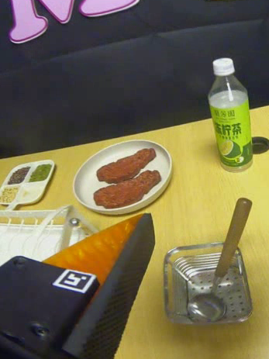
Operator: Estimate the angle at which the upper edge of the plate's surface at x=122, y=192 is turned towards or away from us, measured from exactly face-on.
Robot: 41 deg away
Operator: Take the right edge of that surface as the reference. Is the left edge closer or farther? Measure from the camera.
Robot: farther
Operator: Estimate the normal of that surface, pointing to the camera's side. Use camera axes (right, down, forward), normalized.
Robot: [-0.37, -0.64, -0.68]
